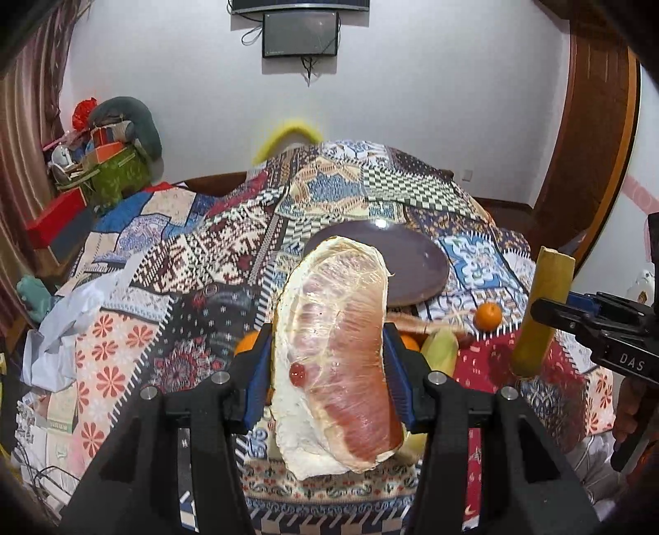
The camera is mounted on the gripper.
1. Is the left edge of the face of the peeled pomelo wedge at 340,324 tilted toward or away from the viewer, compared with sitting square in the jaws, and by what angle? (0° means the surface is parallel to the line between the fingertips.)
10 degrees toward the viewer
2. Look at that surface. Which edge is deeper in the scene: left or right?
the right edge
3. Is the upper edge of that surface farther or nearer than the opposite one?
farther
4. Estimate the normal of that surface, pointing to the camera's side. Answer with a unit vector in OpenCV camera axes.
[0.19, -0.56, -0.81]
